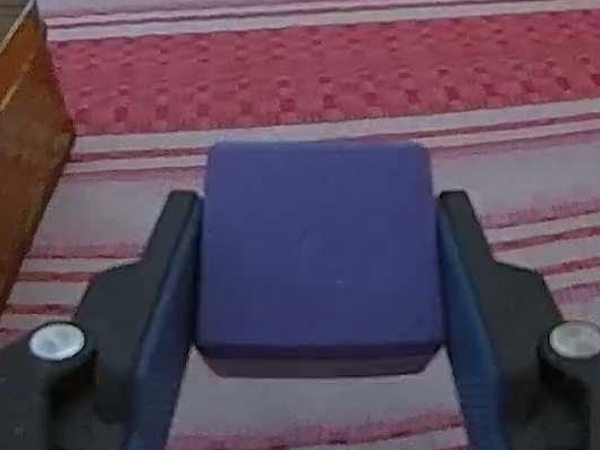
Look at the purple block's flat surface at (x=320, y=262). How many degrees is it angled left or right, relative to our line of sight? right by 2 degrees
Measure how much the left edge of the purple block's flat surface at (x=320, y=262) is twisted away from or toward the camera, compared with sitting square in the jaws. toward the camera by 1 degree
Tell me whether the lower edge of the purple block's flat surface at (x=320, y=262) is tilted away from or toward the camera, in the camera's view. toward the camera
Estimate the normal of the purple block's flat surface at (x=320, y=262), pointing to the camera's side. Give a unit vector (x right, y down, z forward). (0.01, -0.36, -0.93)
